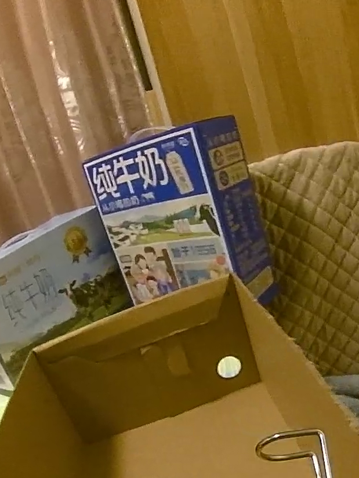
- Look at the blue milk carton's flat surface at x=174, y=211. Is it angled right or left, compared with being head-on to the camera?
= left
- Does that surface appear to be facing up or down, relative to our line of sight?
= down
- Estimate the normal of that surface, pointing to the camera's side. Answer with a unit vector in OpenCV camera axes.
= x=-0.58, y=0.36, z=-0.73
